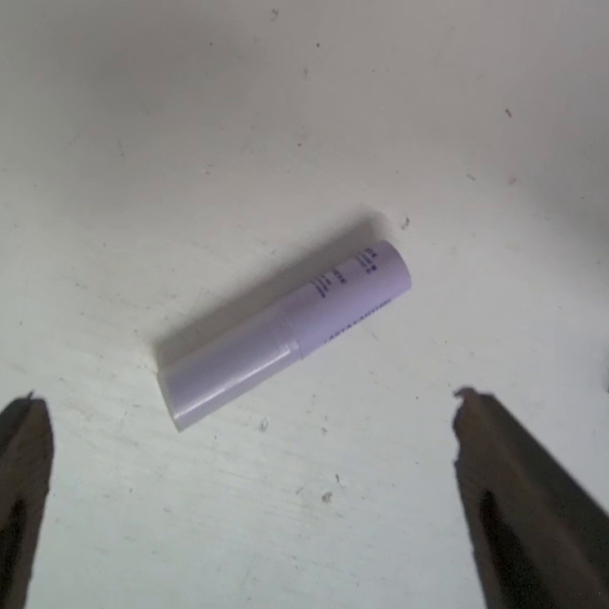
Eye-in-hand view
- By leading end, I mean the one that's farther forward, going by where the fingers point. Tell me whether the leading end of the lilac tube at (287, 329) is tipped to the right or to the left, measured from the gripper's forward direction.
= Right.
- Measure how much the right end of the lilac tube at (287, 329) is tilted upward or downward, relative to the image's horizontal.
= Up by 33°.
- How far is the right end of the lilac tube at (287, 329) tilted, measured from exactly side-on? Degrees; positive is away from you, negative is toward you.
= 4
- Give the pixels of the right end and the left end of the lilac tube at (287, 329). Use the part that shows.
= (400, 256) and (167, 407)
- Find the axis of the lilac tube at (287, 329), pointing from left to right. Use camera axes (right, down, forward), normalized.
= (0.86, -0.50, 0.12)
